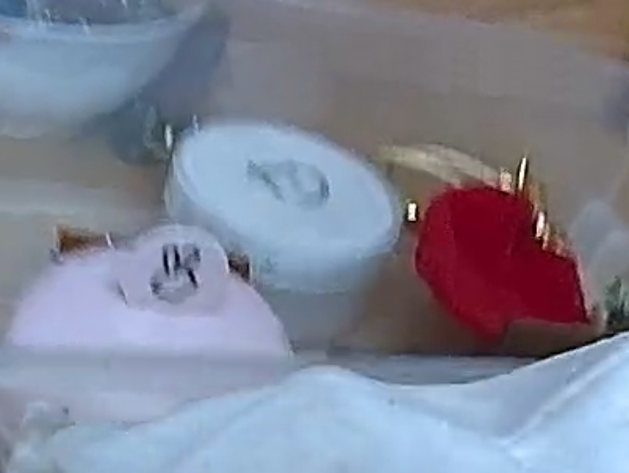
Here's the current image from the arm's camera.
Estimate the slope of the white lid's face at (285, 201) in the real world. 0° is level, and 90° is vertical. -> 4°
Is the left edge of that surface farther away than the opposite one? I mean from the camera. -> no
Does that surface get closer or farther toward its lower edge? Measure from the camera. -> closer
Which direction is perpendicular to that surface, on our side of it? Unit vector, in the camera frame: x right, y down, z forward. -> [0.31, -0.76, -0.58]
